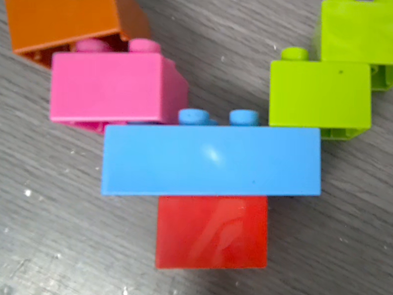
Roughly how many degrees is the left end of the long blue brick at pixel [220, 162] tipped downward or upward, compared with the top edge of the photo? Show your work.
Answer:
Ends: left [103, 160]; right [320, 164]
Result: 1° up.
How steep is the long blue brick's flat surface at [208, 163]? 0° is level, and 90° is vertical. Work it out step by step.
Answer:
Normal (right, down, forward): (-0.26, -0.08, -0.96)
Up: (-0.27, -0.08, -0.96)
Result: 1°.
